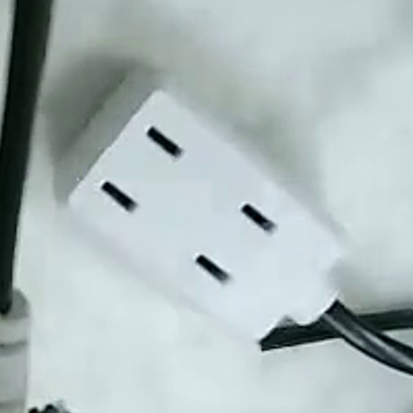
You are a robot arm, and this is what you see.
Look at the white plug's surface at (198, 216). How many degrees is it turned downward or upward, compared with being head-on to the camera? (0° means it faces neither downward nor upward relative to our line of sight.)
Downward by 13°
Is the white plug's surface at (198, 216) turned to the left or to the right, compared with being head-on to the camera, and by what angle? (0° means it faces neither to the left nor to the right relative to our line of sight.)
To the right by 12°
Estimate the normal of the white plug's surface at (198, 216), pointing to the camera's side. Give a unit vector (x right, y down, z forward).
[0.21, 0.21, -0.96]
